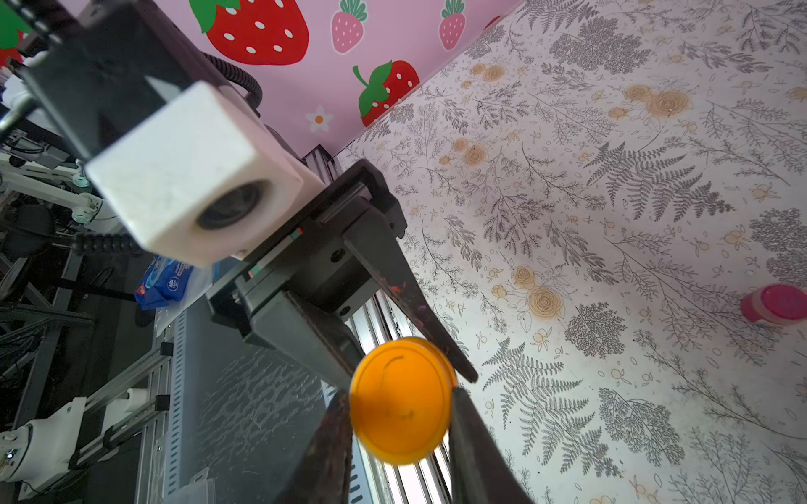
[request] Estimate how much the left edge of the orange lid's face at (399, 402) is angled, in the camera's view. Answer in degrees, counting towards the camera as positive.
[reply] -7
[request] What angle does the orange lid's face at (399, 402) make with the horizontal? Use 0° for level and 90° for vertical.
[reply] 21 degrees
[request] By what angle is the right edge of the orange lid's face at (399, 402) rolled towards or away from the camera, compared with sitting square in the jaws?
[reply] 7 degrees towards
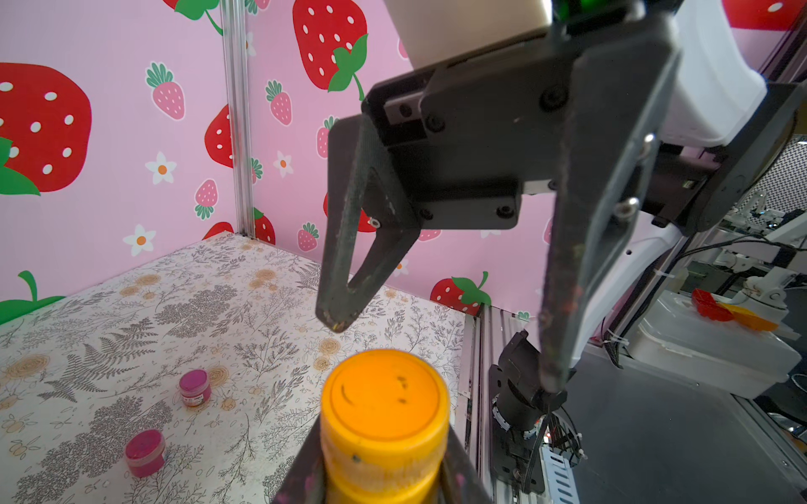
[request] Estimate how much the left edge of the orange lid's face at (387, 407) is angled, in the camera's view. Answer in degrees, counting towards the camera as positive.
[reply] 2
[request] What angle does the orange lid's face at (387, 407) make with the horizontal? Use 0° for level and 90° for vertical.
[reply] 8 degrees
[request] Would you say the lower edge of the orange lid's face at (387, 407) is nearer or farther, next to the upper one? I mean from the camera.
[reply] nearer
